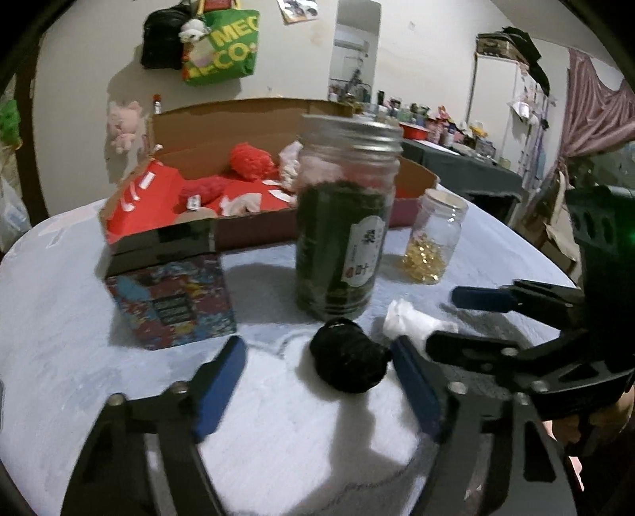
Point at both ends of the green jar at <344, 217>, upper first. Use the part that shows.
<354, 114> and <331, 322>
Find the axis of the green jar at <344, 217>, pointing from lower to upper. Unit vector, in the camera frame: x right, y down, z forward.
x=0.05, y=-0.84, z=-0.54
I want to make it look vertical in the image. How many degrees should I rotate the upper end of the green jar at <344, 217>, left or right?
Turn it left by 6°
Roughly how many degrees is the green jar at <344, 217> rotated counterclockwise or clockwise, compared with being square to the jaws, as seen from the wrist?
Clockwise by 2°
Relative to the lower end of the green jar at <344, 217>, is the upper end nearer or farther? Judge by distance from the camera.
Nearer
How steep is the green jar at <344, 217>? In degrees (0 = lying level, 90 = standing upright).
87°
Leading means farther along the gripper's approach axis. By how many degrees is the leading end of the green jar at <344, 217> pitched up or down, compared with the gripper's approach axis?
Down by 68°
